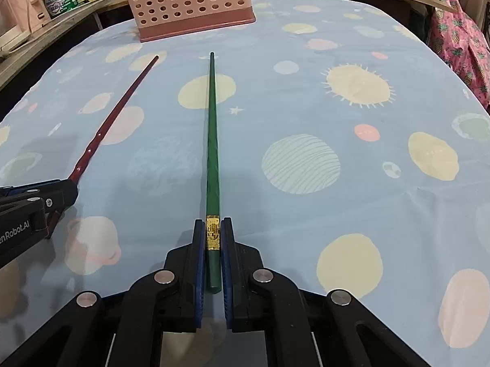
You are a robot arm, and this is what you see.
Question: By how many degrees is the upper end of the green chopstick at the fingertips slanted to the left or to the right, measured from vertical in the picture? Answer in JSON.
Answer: {"direction": "none", "degrees": 0}

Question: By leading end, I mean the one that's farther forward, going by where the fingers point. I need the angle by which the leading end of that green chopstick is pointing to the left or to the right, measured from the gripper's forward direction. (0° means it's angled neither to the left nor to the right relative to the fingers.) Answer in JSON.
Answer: {"direction": "left", "degrees": 1}

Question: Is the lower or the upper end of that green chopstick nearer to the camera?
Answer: Lower

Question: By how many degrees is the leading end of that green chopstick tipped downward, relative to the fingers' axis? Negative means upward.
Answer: -34

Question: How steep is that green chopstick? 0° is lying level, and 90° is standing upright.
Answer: 1°

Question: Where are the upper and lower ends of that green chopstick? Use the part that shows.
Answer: (212, 52) and (213, 293)

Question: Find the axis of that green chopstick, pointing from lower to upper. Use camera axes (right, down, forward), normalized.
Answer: x=-0.09, y=-0.79, z=0.60

